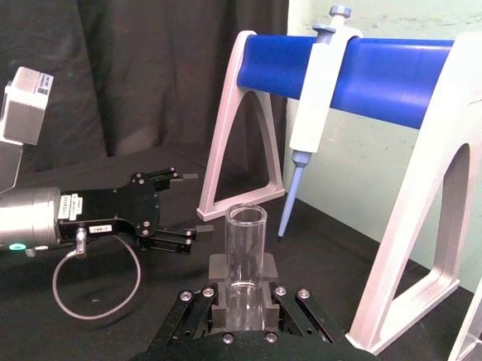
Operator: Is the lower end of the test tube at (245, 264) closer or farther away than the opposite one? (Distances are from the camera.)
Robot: farther away
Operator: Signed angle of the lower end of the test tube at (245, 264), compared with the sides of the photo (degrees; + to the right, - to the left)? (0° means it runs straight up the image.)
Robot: -2
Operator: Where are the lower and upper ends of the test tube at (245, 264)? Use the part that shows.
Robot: (243, 331) and (247, 204)
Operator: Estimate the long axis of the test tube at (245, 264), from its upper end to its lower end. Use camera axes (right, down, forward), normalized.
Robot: [-0.02, 0.98, 0.21]
